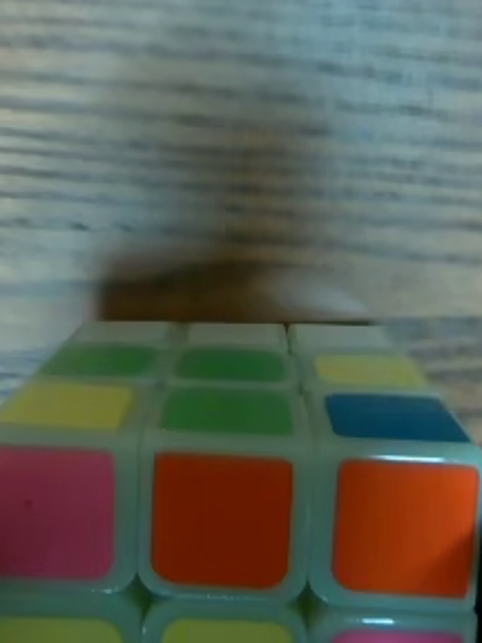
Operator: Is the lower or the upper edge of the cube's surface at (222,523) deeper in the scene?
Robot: lower
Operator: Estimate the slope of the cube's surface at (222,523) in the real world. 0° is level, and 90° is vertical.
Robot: 1°
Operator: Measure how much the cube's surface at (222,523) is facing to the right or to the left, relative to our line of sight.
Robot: left by 1°
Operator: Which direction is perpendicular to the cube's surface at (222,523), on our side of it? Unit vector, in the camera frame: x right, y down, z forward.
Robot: [0.01, 0.21, -0.98]
